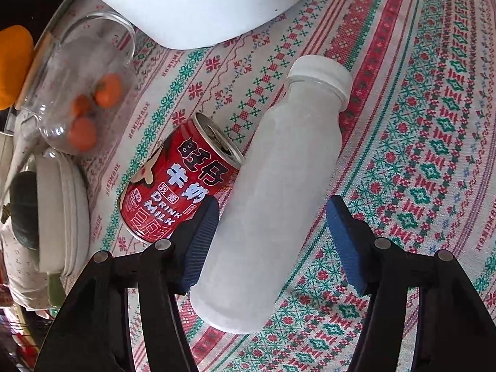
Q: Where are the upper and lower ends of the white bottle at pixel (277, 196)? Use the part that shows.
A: (328, 58) and (220, 330)
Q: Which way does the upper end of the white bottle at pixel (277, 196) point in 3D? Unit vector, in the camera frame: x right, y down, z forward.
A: [0.37, -0.93, -0.06]
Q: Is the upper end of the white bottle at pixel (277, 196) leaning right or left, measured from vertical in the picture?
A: Right
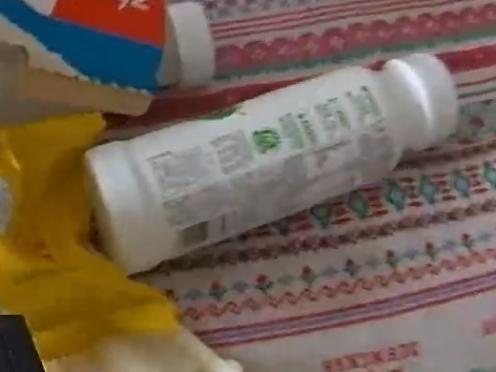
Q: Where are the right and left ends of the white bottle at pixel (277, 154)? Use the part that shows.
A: (452, 81) and (95, 220)
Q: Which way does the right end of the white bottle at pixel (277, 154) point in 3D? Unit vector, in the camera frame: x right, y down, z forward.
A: [0.89, -0.32, 0.32]
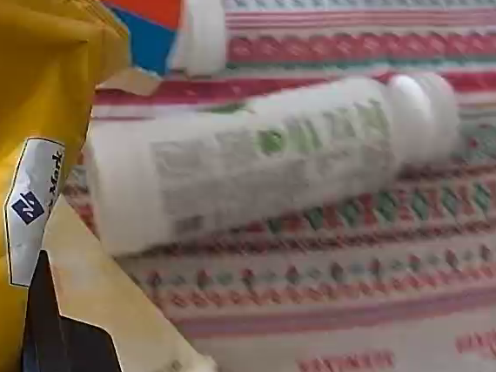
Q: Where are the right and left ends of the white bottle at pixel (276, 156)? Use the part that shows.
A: (458, 108) and (90, 196)
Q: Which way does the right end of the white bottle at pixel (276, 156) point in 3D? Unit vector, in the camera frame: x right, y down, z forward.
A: [0.91, -0.20, 0.35]
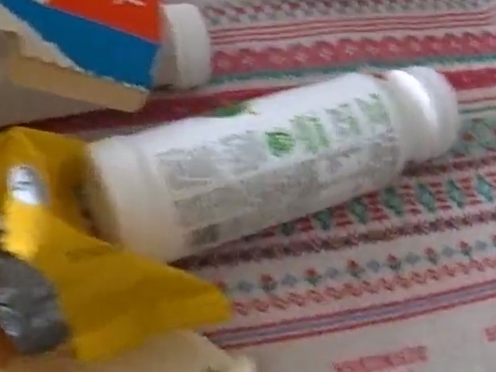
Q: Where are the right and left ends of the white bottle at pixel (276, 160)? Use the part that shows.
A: (456, 99) and (92, 221)
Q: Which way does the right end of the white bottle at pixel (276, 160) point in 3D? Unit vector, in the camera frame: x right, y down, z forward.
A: [0.87, -0.29, 0.41]
